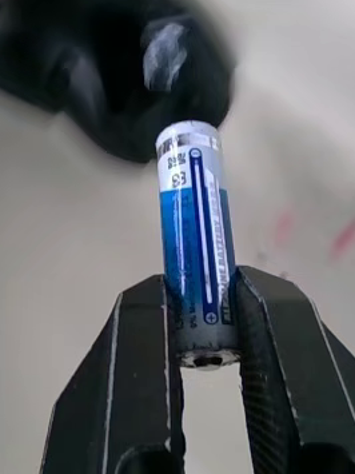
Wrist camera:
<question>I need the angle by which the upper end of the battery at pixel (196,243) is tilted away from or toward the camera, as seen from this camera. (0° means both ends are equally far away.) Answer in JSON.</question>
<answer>{"direction": "away", "degrees": 31}</answer>
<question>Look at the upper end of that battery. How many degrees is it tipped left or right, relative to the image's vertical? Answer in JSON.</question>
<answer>{"direction": "left", "degrees": 6}</answer>
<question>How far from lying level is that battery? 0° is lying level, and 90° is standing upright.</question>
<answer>11°</answer>
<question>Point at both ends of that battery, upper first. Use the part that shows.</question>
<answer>(184,121) and (208,365)</answer>
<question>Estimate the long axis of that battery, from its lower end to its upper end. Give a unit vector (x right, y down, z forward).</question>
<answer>[-0.07, -0.86, 0.50]</answer>
